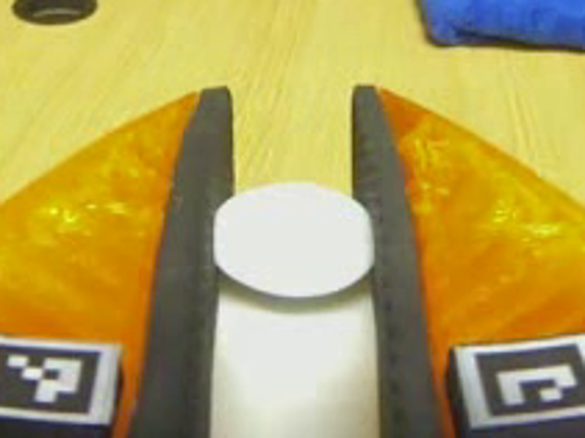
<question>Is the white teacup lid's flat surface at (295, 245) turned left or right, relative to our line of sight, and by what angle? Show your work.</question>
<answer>Normal (right, down, forward): x=-0.01, y=-0.65, z=-0.76
Result: 1 degree left</answer>
